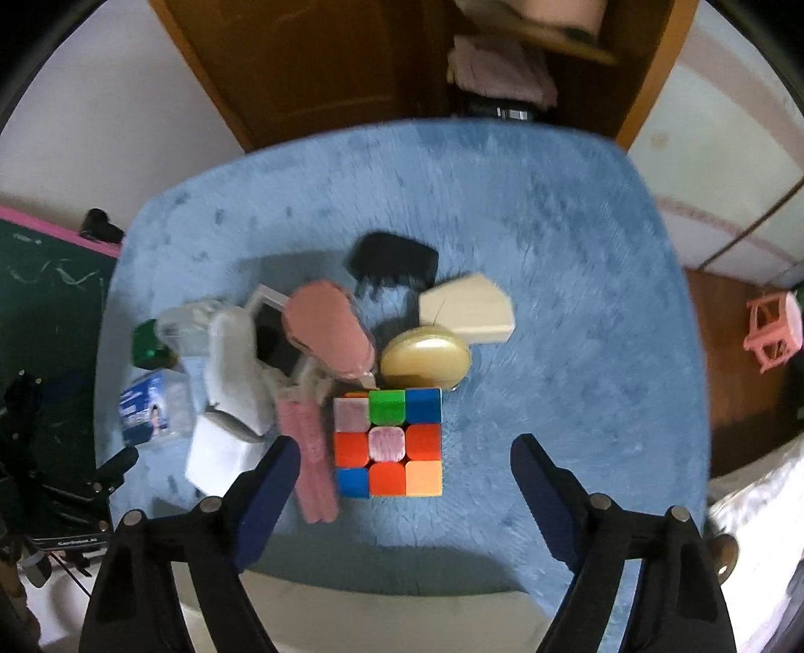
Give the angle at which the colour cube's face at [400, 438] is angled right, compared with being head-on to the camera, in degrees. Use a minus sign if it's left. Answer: -6
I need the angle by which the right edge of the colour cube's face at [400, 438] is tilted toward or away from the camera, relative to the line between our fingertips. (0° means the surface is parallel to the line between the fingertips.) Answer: 5 degrees toward the camera
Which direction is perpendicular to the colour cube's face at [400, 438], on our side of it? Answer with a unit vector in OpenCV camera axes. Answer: [-0.10, -0.29, -0.95]
